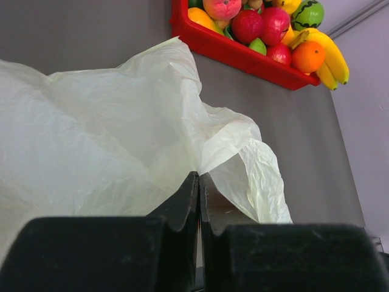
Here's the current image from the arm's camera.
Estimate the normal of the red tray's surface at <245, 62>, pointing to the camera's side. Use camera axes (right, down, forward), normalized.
[-0.04, 0.98, -0.18]
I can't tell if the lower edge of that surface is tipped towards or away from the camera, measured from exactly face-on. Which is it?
Away.
